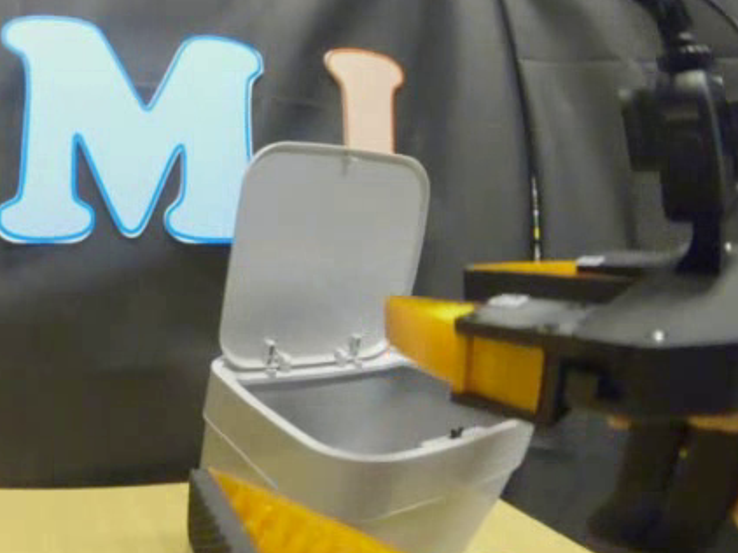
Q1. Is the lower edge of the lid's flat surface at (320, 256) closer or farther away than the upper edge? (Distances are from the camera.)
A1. farther away

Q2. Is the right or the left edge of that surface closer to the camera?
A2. left

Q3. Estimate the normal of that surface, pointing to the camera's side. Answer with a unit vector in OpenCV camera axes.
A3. x=0.63, y=0.22, z=-0.74

